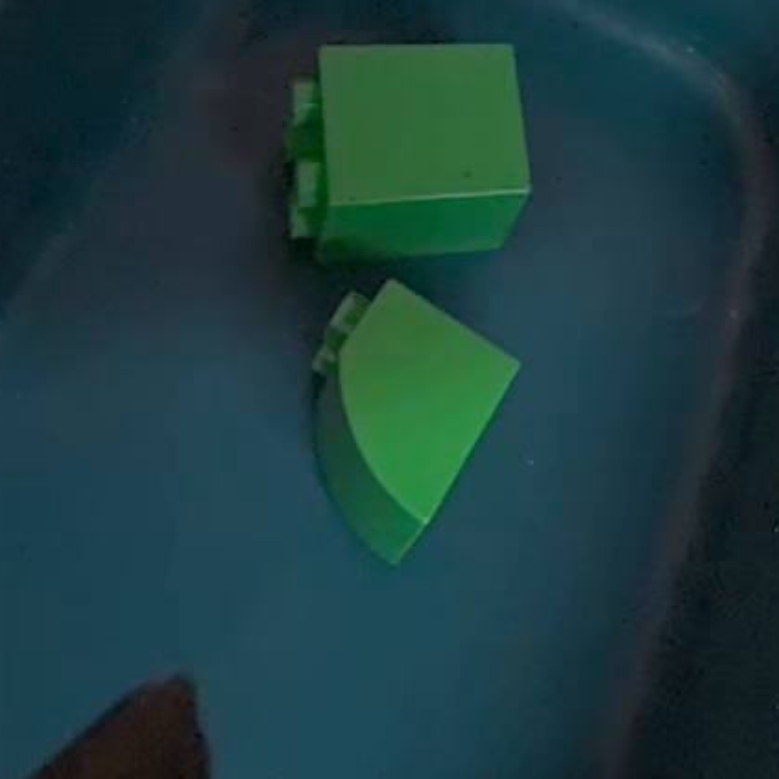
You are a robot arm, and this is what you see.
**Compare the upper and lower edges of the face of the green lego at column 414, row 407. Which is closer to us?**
lower

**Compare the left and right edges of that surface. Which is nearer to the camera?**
left

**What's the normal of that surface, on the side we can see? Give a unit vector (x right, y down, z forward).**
(0.16, -0.28, -0.95)

